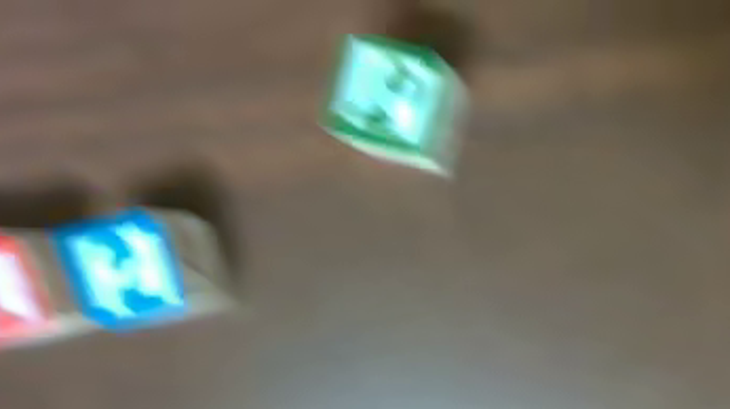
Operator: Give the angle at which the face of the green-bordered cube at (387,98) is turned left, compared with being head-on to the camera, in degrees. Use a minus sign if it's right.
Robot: 15
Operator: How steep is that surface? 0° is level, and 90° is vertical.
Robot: 1 degree.
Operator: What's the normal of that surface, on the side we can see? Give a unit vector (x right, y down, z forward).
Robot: x=-0.30, y=-0.05, z=-0.95
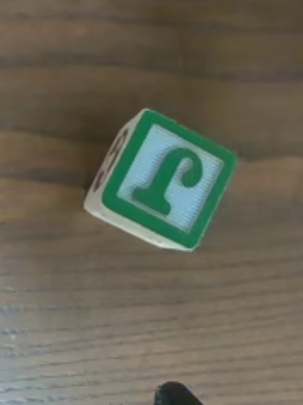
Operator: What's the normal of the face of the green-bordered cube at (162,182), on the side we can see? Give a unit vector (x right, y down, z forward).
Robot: x=0.27, y=-0.06, z=-0.96
